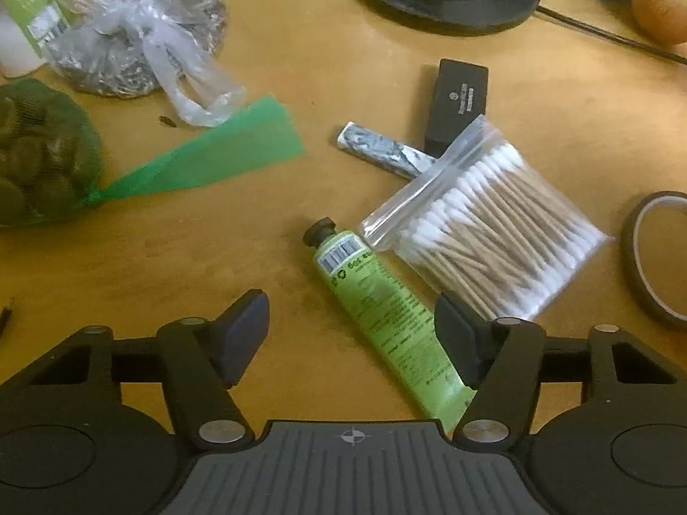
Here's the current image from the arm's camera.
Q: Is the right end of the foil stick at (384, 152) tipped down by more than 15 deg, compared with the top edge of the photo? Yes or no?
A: Yes.
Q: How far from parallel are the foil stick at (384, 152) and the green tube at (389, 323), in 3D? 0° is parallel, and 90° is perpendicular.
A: 27 deg.
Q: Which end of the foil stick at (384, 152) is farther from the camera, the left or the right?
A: Left.
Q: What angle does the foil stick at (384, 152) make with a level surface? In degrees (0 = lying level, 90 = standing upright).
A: 1 deg.
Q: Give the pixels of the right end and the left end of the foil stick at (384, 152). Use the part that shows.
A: (429, 173) and (338, 132)
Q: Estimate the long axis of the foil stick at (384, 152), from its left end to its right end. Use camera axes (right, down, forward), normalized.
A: [0.86, 0.46, -0.24]
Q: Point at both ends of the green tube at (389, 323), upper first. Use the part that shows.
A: (319, 220) and (461, 423)
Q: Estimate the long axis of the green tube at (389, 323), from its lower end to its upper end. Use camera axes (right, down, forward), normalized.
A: [-0.54, -0.81, 0.22]
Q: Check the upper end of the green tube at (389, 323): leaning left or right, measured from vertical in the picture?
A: Left.
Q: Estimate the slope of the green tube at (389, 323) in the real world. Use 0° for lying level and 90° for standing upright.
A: 7 deg.
